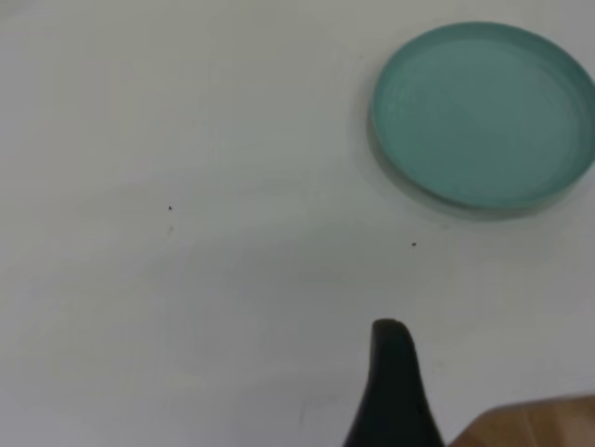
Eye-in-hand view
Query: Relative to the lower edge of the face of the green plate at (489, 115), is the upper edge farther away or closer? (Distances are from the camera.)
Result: Farther away.
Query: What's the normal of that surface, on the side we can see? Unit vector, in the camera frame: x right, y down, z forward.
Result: x=-0.06, y=-0.44, z=-0.89
